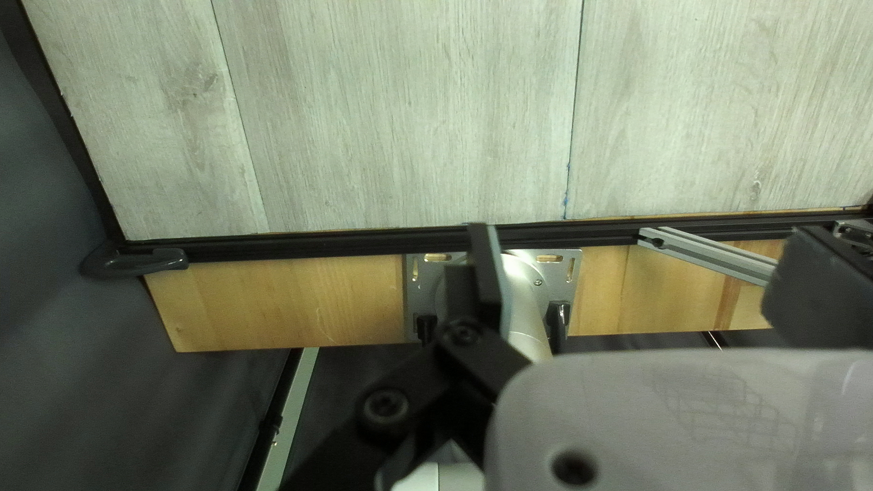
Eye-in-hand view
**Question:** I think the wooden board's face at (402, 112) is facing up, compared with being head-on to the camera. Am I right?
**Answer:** No.

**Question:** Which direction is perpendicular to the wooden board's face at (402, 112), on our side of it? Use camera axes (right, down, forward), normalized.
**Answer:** (-0.01, 0.50, -0.87)

